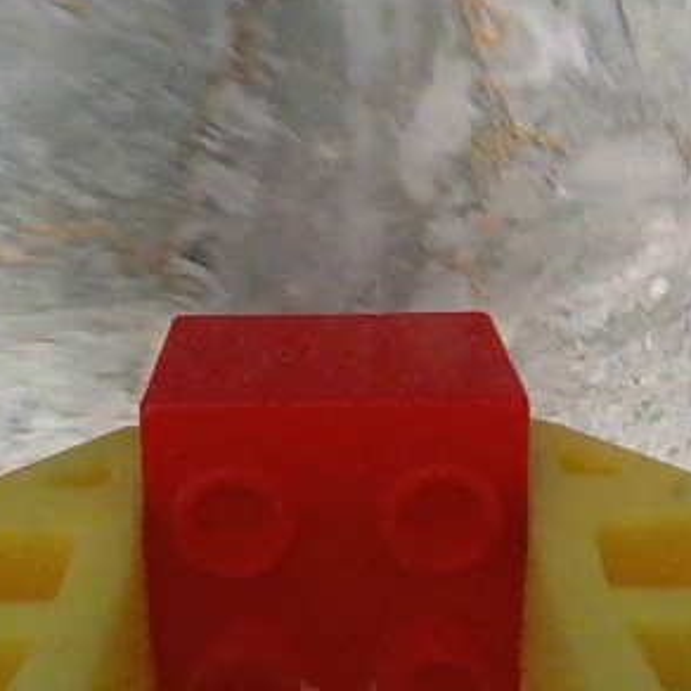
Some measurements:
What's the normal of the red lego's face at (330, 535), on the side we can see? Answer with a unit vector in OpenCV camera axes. x=0.04, y=0.28, z=-0.96
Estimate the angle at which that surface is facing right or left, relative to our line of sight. 1 degree right
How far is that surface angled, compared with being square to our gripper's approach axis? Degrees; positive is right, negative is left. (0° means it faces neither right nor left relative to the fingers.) 1
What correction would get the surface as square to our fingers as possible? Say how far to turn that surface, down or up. turn it 22 degrees down
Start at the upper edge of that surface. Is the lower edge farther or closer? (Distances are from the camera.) farther
